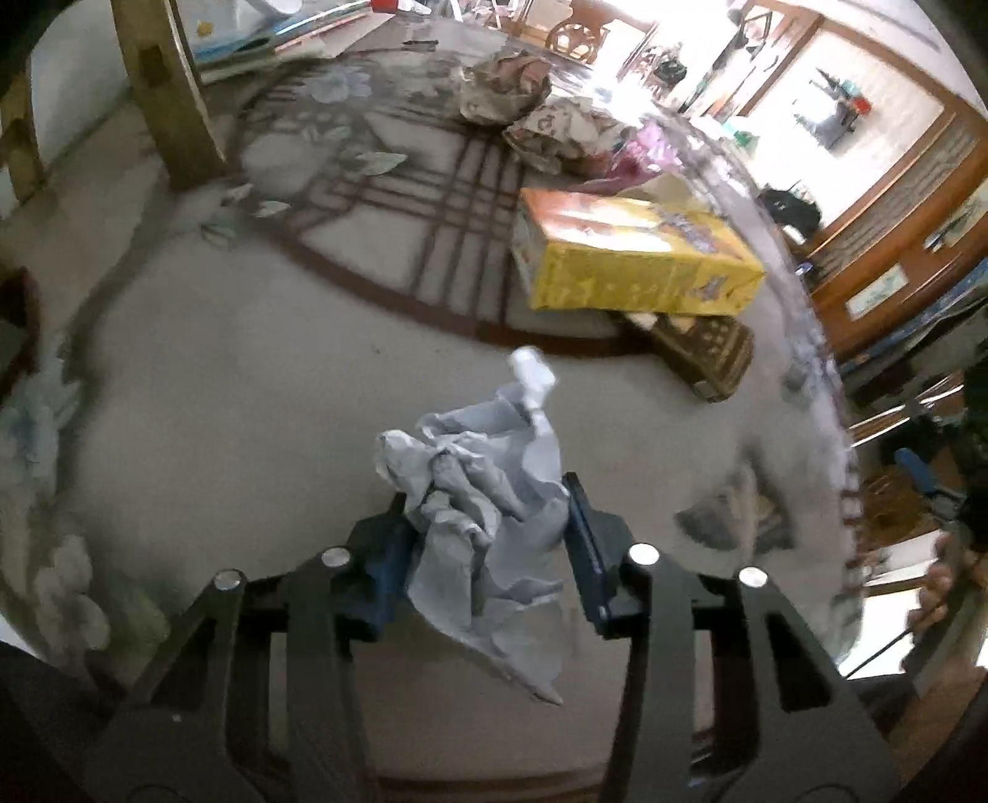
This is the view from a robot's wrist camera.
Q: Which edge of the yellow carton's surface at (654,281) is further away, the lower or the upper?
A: The lower edge
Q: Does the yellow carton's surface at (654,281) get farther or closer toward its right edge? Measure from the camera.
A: Farther
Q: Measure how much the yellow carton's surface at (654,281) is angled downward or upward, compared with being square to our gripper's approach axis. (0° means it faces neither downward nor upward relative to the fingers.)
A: 35 degrees downward
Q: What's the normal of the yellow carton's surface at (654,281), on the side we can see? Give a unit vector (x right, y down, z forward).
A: [0.18, 0.78, -0.59]
